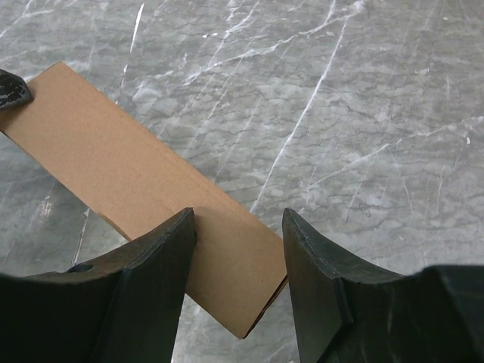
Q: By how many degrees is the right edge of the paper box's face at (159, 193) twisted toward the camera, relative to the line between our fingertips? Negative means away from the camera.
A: -6
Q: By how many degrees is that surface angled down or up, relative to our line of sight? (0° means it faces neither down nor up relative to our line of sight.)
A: 17° up.
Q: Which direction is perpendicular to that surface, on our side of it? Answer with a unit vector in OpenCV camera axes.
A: (0.07, -0.32, -0.94)
